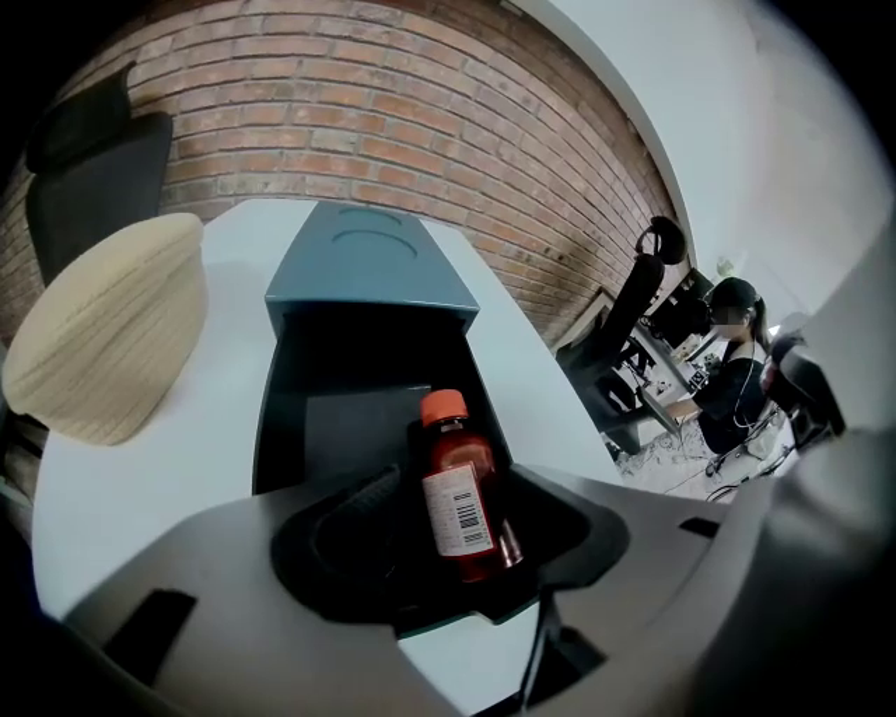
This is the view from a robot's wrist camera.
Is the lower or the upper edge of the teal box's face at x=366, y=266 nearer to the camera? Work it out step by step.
Normal (right, down, forward): (0.34, -0.63, -0.69)
Result: the lower edge
